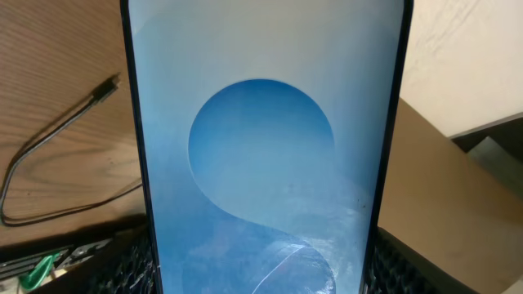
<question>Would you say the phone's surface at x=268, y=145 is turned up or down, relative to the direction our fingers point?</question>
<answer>up</answer>
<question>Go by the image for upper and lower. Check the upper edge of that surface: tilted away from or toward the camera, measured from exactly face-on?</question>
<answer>toward</answer>
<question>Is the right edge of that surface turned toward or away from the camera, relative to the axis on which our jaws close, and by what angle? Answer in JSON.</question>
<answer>{"direction": "none", "degrees": 0}</answer>
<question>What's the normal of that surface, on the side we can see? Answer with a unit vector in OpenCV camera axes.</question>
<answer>x=-0.01, y=0.27, z=-0.96</answer>
